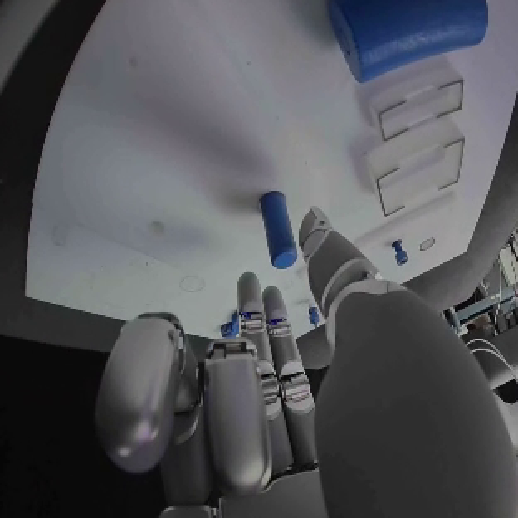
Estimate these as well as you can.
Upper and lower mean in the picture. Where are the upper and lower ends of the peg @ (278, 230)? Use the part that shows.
(270, 191) and (286, 268)
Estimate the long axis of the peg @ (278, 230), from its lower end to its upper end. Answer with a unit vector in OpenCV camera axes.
(-0.17, -0.82, 0.55)
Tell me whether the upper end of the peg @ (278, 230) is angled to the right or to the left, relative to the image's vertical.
left
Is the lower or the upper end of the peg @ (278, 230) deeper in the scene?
upper
